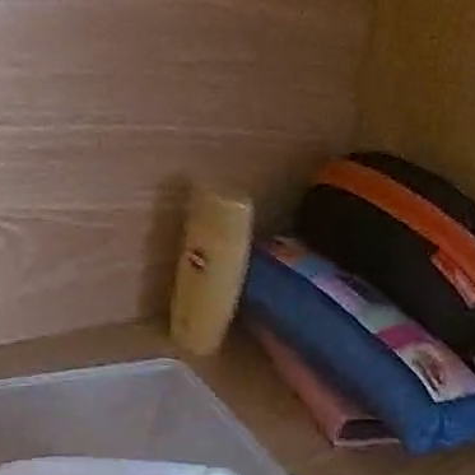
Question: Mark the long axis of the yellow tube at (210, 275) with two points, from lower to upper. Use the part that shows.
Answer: (192, 361) and (224, 189)

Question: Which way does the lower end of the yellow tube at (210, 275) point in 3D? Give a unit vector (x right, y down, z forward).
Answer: (-0.19, 0.92, 0.33)

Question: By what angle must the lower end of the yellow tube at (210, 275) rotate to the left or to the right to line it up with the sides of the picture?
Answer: turn it 10° right

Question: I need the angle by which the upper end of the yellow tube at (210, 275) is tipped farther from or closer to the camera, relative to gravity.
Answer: 1° farther

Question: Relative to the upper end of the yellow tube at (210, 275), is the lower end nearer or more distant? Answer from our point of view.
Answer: more distant

